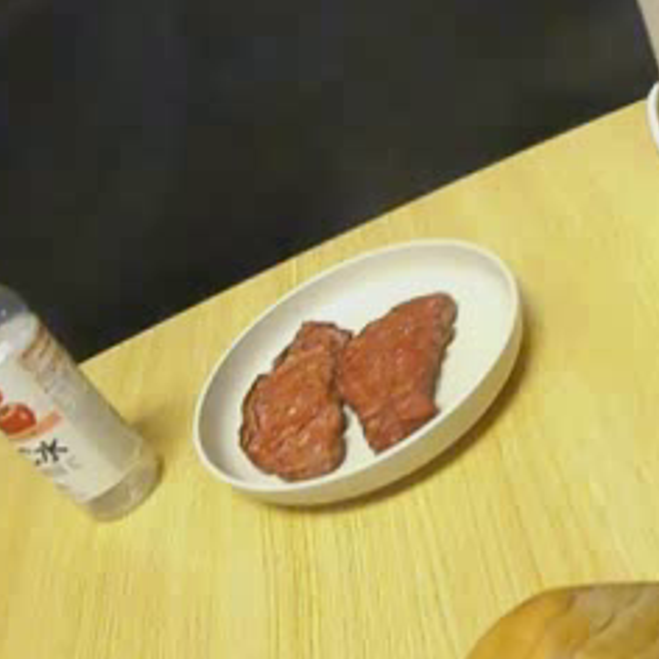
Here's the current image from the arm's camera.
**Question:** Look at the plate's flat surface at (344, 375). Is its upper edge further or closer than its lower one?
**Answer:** further

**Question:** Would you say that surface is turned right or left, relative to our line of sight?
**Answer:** left

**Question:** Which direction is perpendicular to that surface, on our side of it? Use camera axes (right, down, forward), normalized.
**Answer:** (-0.49, -0.71, -0.51)

